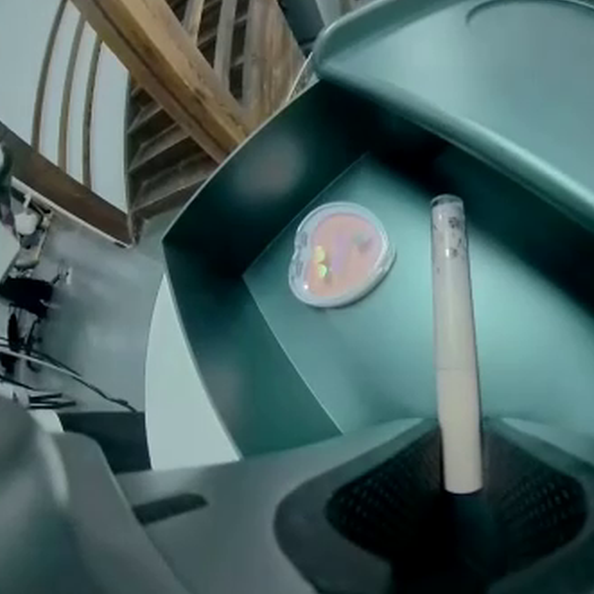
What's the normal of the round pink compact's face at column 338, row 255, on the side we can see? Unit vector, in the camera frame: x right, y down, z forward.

(-0.59, -0.19, -0.79)

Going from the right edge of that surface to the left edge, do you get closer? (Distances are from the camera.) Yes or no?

No

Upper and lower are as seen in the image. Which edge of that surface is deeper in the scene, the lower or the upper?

The upper edge

